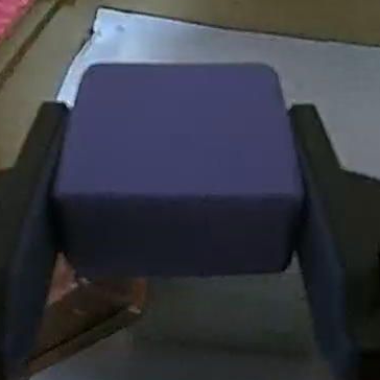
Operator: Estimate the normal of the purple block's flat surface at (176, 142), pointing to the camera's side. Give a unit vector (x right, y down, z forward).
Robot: x=-0.02, y=-0.60, z=-0.80
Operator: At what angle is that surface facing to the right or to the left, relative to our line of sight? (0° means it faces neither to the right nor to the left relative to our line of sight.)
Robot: To the left by 3°
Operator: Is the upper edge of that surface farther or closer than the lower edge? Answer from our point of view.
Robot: Farther
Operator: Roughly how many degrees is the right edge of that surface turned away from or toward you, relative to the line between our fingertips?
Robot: Toward me by 3°
